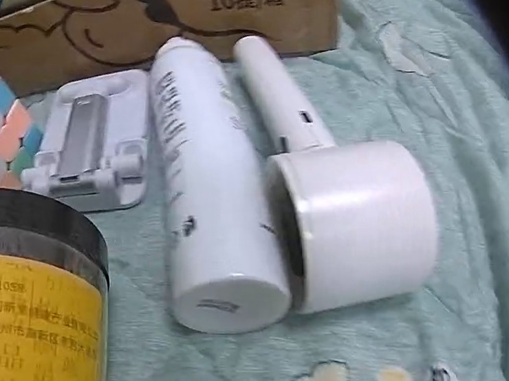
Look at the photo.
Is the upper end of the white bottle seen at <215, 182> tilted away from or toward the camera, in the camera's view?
Away from the camera
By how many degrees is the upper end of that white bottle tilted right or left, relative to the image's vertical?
Left by 13 degrees
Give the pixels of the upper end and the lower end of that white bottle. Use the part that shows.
<171, 38> and <238, 332>
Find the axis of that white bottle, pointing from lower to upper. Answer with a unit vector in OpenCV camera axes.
[-0.20, -0.75, 0.64]
